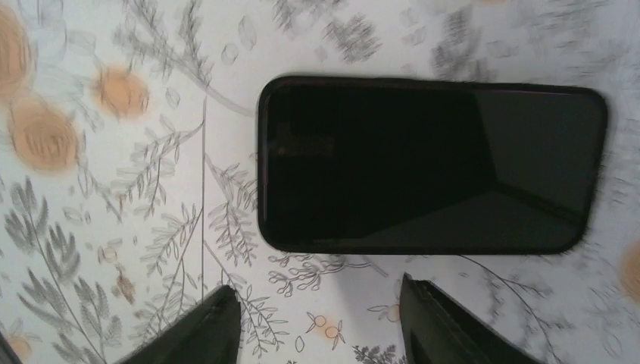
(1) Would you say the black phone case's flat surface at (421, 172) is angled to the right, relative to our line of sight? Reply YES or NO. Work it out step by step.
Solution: Normal (right, down, forward): (0.07, 0.19, -0.98)
Result: YES
